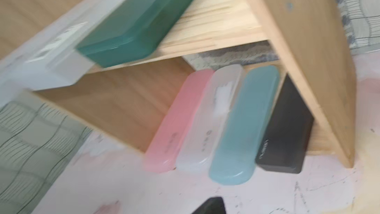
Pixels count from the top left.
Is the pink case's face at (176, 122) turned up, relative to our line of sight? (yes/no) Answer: yes
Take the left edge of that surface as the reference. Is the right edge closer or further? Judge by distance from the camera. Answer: closer
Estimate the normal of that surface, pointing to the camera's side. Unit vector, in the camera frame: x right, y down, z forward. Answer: (-0.63, -0.58, -0.52)
